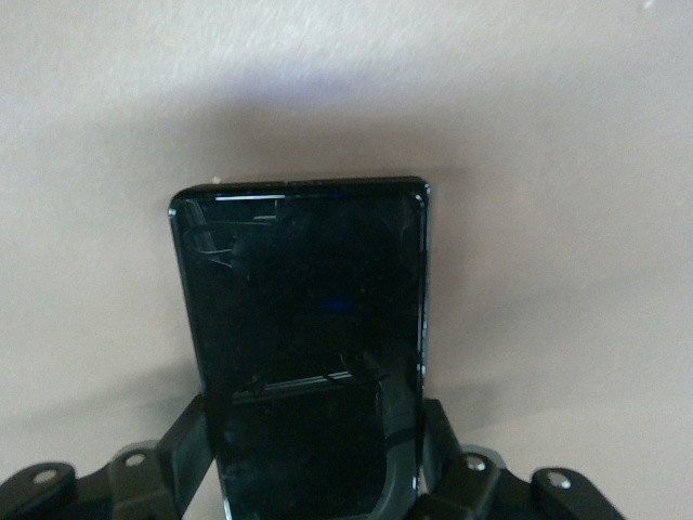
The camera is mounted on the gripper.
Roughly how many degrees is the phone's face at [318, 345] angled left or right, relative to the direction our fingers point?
2° right.
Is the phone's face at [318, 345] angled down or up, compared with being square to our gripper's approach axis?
Down.
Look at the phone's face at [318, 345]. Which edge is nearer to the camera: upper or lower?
The upper edge.
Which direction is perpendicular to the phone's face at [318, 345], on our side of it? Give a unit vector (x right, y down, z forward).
(0.03, 0.31, -0.95)
